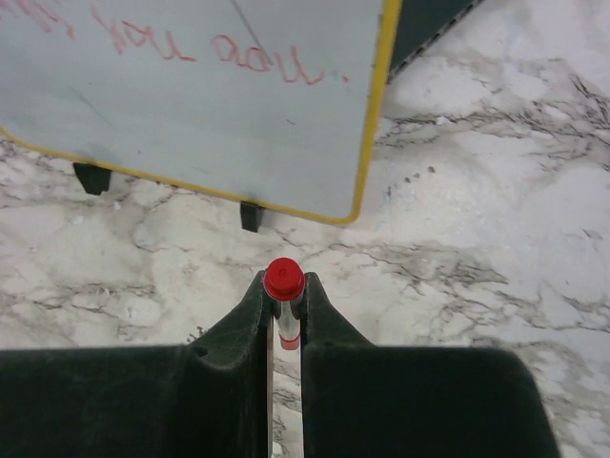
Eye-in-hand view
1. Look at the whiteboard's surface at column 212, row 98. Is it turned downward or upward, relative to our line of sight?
Downward.
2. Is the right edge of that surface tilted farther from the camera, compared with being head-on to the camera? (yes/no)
No.
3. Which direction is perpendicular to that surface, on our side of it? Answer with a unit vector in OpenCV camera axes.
[-0.29, 0.84, -0.45]
